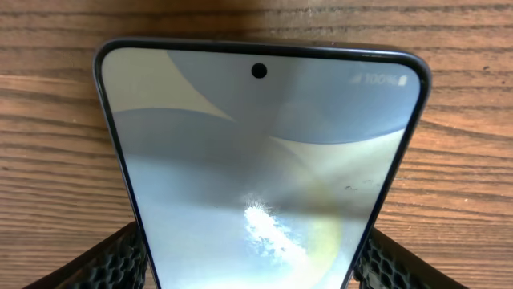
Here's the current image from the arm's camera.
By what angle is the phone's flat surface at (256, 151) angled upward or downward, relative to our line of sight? Downward by 29°.
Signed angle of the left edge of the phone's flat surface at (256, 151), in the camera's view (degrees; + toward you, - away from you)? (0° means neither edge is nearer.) -1
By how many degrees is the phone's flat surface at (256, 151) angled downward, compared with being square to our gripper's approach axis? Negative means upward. 2
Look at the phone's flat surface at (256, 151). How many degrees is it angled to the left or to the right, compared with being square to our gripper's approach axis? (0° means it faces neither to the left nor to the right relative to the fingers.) To the left by 1°.
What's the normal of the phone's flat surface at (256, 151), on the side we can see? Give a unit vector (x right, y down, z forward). x=-0.02, y=0.47, z=-0.88
